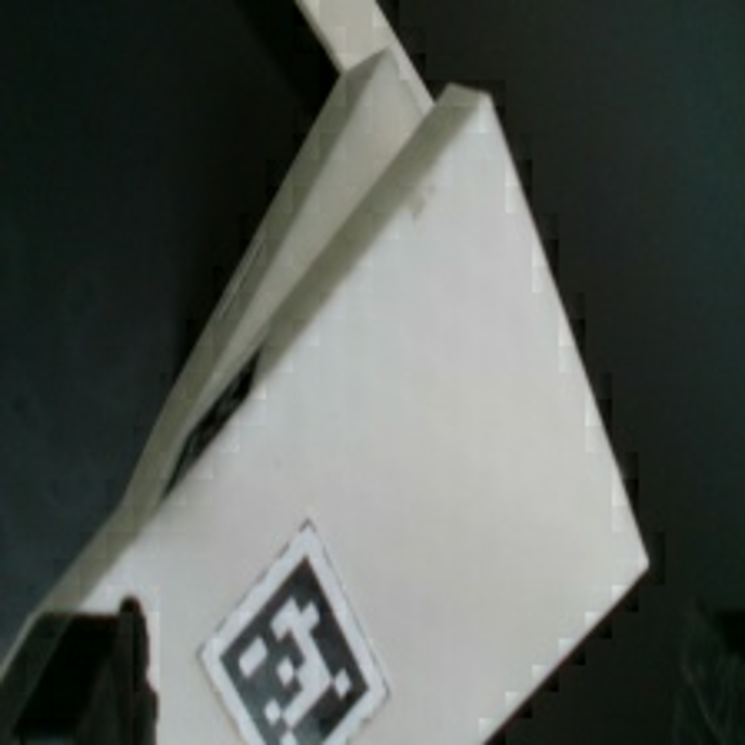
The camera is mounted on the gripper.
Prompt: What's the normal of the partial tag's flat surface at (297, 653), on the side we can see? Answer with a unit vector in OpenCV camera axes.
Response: (0.09, 0.28, -0.95)

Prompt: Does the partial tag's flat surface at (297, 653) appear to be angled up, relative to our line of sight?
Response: nope

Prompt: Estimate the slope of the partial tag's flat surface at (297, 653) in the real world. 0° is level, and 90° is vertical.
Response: 3 deg

